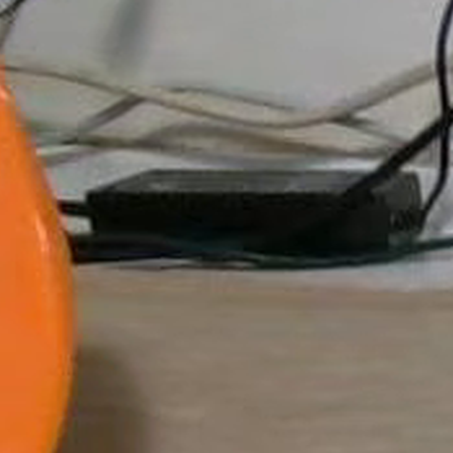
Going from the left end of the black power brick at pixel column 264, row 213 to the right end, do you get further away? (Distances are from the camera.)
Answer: No
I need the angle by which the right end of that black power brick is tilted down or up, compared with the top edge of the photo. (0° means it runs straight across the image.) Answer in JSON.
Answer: {"direction": "down", "degrees": 5}
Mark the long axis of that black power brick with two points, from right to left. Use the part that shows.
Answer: column 420, row 228 and column 86, row 196
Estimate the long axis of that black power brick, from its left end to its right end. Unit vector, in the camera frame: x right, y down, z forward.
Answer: [0.86, 0.08, -0.50]
